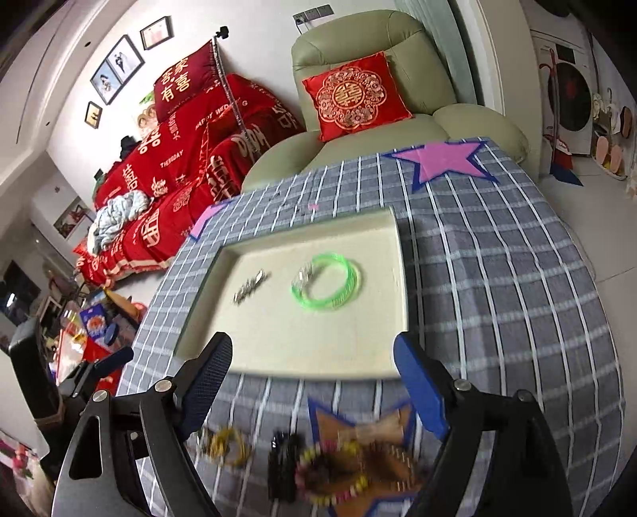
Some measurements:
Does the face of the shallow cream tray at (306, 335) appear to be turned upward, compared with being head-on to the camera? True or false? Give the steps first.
Normal (right, down, forward): (-0.36, -0.64, -0.68)
Result: True.
